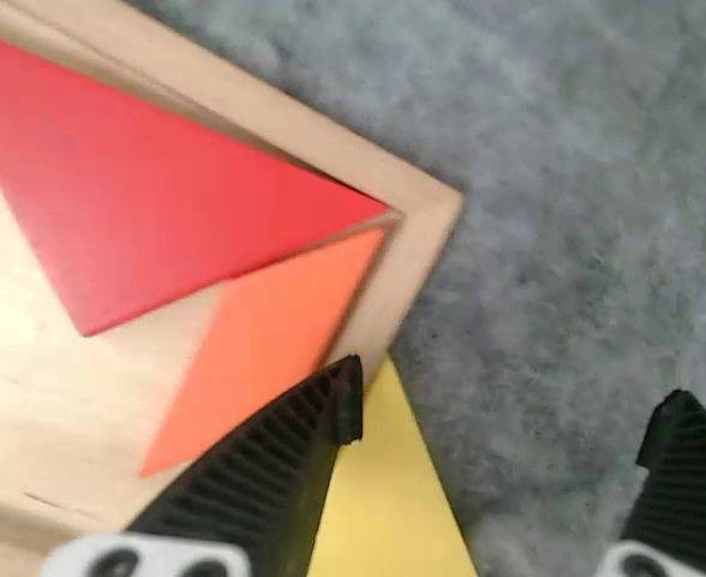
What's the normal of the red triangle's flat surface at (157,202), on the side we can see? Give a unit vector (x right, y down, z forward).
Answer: (0.08, 0.13, -0.99)
